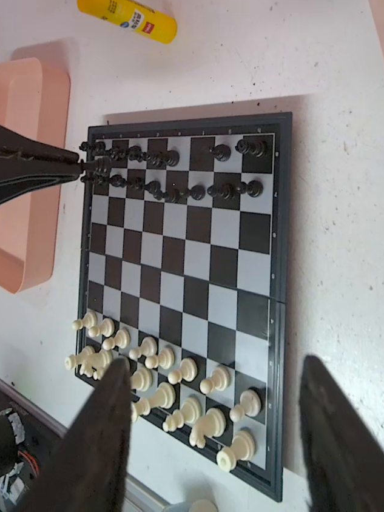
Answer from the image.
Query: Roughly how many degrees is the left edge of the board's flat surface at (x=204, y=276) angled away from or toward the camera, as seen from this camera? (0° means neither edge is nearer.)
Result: 41 degrees away
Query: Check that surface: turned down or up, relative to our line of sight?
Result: Down
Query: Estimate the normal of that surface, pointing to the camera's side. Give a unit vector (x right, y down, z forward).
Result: [-0.67, 0.11, -0.73]
